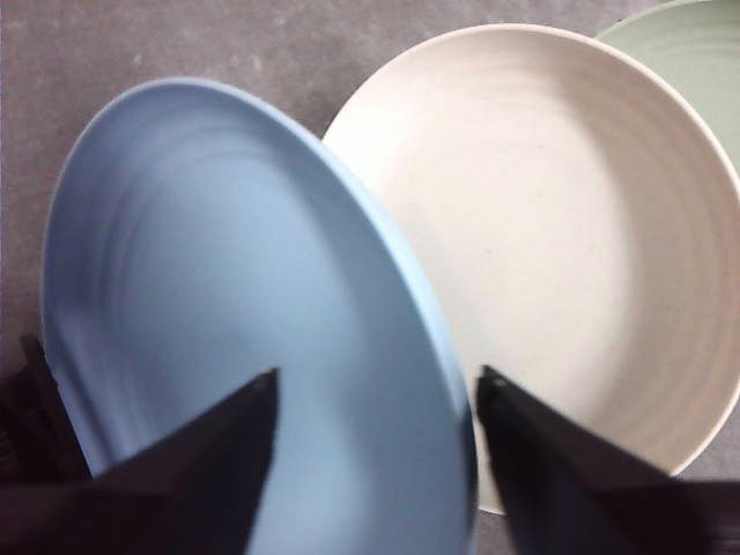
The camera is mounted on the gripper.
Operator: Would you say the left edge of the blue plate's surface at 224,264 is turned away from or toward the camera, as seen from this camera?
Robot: away
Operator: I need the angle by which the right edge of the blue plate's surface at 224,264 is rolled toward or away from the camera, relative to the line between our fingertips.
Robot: 30 degrees toward
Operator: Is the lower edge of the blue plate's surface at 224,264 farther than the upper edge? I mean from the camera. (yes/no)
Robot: yes
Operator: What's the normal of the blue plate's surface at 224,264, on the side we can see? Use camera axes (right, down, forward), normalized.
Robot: (-0.51, 0.16, -0.84)
